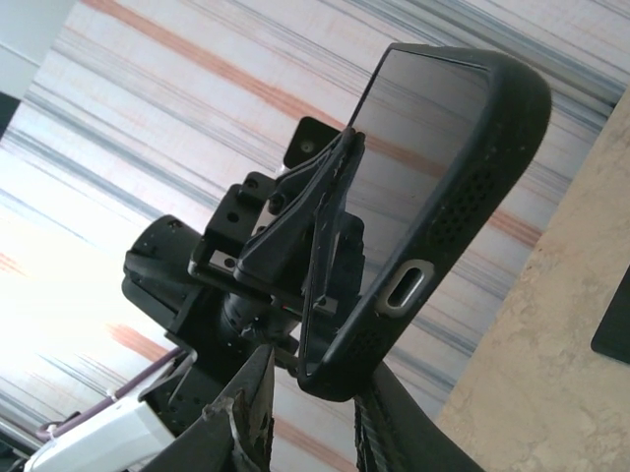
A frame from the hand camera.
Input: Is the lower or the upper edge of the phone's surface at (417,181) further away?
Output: upper
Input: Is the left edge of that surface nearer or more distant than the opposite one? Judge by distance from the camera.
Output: more distant
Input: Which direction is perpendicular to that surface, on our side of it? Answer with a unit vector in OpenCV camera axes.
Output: [-0.92, -0.37, -0.13]
